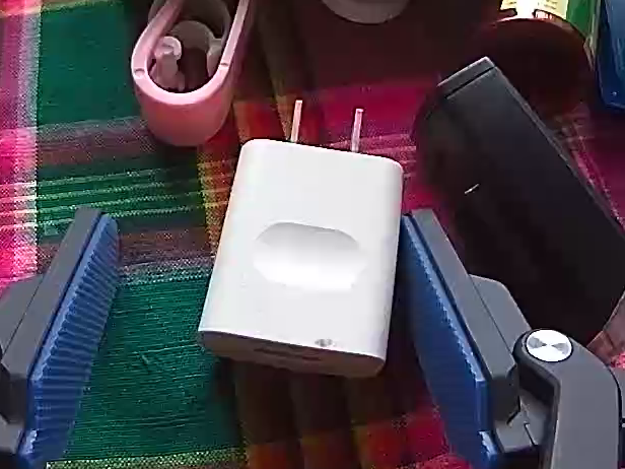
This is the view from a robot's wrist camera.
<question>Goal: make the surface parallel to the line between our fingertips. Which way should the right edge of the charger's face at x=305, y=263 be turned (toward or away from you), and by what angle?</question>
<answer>Turn it 1 degree away from me</answer>
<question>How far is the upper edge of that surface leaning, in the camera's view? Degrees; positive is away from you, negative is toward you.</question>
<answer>20</answer>
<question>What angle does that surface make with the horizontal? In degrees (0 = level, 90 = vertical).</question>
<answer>2 degrees</answer>
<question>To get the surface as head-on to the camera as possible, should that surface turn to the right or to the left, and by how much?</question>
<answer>Turn it 5 degrees to the left</answer>
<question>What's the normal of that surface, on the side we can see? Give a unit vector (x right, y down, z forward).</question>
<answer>(0.09, -0.39, -0.92)</answer>
